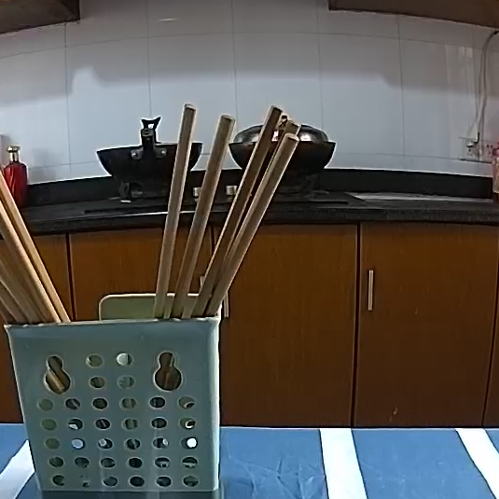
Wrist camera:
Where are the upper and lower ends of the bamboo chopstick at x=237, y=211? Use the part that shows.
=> x=279, y=107 and x=195, y=315
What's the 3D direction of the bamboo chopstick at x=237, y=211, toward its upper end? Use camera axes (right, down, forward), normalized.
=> x=0.36, y=-0.87, z=-0.33
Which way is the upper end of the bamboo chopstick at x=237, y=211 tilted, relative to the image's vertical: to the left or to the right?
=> To the right.
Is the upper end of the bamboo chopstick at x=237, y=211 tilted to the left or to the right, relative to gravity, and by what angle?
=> To the right by 22 degrees.
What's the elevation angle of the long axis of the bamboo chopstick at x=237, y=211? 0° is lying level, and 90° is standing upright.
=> 64 degrees.
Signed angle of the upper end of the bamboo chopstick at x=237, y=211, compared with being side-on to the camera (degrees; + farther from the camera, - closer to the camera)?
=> -17
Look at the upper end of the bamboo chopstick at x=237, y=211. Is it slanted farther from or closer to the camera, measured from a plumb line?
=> Closer to the camera.
